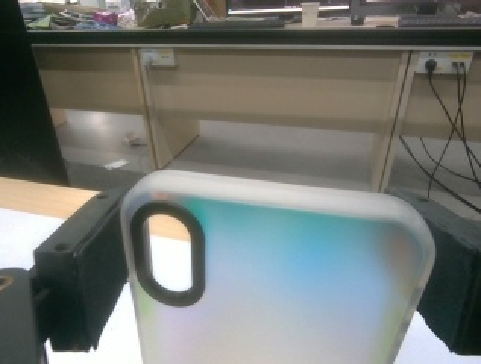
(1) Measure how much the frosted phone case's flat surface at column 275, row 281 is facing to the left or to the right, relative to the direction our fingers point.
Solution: 9° to the left
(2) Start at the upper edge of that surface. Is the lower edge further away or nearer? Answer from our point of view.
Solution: further away
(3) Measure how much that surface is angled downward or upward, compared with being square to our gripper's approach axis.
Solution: 5° downward
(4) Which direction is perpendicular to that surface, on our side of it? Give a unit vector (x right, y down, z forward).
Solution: [-0.11, 0.38, -0.92]
